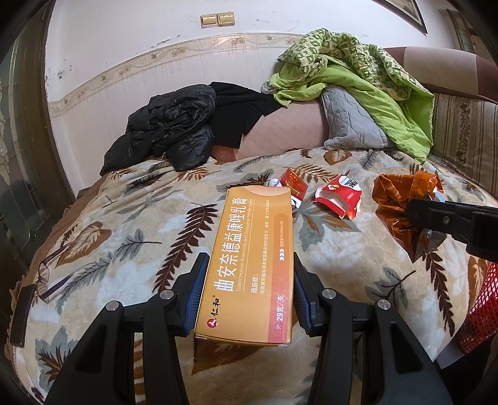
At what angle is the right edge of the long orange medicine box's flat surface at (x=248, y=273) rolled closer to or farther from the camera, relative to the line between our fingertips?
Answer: 0°
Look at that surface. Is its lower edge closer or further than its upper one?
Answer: closer
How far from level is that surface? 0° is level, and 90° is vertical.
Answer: 18°
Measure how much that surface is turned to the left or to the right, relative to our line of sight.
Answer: right by 1°
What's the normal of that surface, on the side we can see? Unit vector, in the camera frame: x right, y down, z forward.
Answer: [0.02, -0.70, -0.71]
